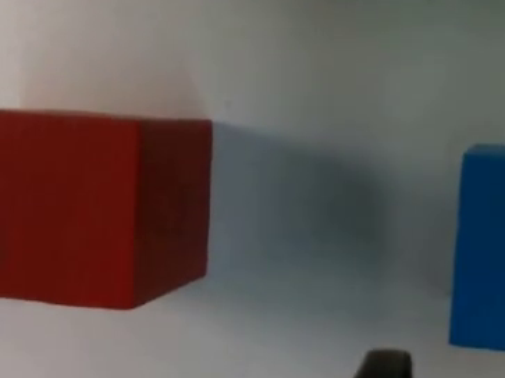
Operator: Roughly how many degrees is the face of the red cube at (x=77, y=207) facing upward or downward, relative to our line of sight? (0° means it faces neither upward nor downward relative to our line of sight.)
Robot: down by 4°
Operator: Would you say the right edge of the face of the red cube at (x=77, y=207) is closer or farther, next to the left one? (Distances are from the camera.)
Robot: closer
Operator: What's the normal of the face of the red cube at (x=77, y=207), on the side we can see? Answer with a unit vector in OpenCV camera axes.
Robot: (-0.32, 0.05, -0.95)
